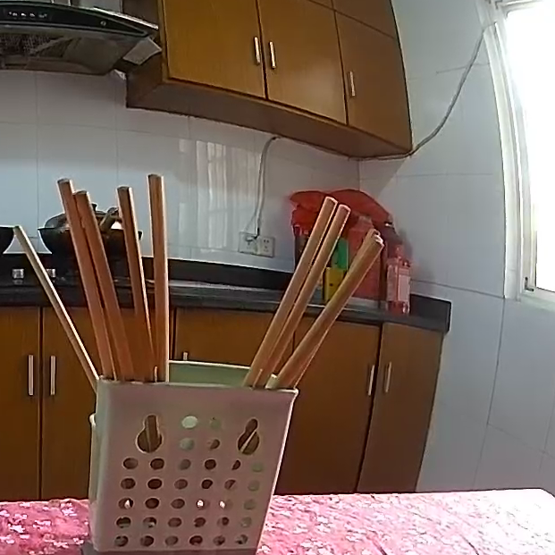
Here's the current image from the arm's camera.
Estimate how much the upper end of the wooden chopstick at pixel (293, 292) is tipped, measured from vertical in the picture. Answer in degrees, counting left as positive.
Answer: -23
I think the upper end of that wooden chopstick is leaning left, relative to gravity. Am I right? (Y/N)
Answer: N
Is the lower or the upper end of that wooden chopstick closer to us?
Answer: upper
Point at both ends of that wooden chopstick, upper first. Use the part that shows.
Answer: (330, 196) and (250, 387)
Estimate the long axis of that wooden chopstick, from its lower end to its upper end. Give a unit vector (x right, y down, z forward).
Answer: x=0.40, y=-0.90, z=-0.15
